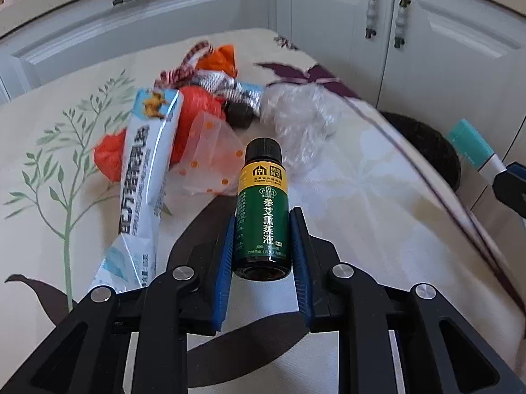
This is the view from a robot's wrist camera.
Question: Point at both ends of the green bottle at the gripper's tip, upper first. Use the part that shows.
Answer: (263,137) and (261,281)

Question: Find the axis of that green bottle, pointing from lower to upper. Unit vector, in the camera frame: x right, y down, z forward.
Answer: x=0.01, y=-0.84, z=0.55

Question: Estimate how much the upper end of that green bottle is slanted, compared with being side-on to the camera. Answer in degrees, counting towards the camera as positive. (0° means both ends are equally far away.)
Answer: -33

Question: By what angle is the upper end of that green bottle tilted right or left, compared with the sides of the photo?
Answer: right by 1 deg

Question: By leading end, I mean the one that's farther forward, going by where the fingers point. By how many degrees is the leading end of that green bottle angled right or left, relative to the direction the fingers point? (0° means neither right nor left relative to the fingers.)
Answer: right by 1 deg

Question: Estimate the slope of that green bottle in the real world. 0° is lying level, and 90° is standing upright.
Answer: 5 deg

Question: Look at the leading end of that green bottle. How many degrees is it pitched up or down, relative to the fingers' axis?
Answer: up by 32 deg

